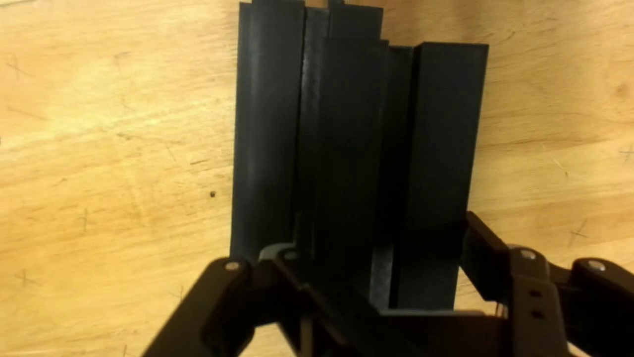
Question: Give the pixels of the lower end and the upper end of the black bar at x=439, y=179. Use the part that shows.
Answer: x=428, y=313 and x=451, y=42

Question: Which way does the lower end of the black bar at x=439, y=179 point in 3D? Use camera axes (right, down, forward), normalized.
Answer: x=-0.02, y=0.98, z=0.19

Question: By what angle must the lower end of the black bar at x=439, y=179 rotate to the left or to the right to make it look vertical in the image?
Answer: Turn it 5 deg right.

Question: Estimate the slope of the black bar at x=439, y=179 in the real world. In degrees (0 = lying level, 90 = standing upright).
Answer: 1 deg.

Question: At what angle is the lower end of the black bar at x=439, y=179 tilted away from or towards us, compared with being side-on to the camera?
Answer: 12 deg away.

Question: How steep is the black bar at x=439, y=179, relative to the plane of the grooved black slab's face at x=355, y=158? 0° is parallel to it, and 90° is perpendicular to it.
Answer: 0 deg.

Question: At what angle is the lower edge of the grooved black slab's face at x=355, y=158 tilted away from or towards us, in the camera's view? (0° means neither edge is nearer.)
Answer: 8 deg away.

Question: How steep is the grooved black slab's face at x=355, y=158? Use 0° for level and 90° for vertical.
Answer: 6 deg.

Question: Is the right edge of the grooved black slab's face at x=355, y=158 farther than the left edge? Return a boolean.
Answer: True

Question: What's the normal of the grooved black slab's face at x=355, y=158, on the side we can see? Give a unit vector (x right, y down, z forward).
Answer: x=0.11, y=0.19, z=-0.97

